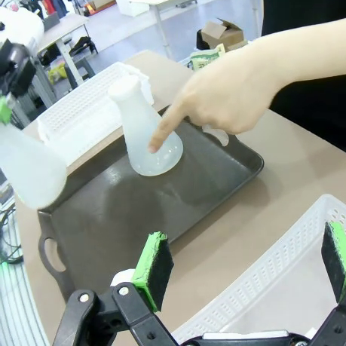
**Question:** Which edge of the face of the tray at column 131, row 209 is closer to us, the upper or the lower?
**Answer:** The lower edge.

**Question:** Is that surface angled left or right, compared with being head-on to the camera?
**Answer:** Left.

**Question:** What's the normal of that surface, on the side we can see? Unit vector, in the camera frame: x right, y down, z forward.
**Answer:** x=-0.33, y=-0.62, z=-0.71

